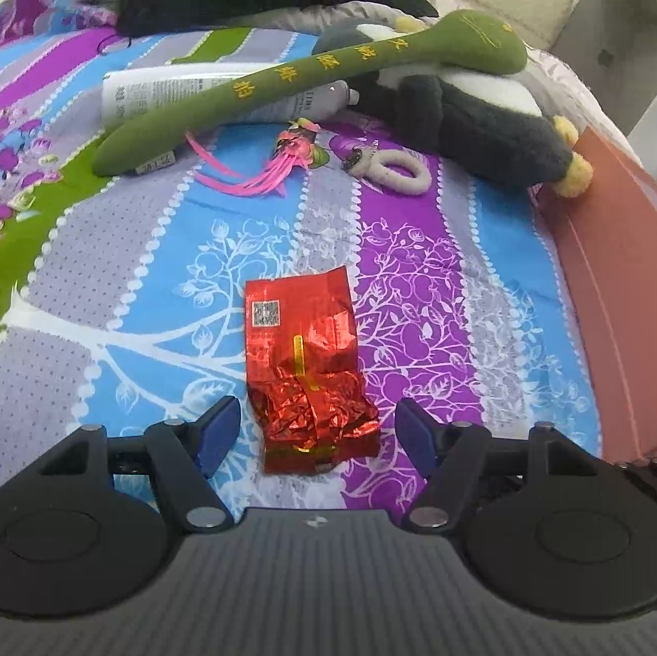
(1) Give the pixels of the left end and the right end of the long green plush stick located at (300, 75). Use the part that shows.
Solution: (92, 169) and (523, 37)
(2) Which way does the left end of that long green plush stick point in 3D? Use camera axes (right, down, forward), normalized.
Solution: (-0.85, 0.49, -0.19)
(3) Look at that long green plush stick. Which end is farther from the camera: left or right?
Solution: Right.
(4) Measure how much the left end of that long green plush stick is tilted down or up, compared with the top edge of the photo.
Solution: 17° down.
